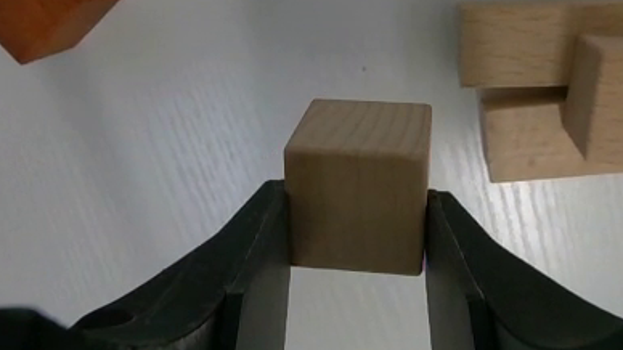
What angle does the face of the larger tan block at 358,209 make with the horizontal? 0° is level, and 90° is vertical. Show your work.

Normal (right, down, forward): x=-0.21, y=0.44, z=-0.87
Up: x=-0.18, y=0.38, z=-0.91
Result: 4°

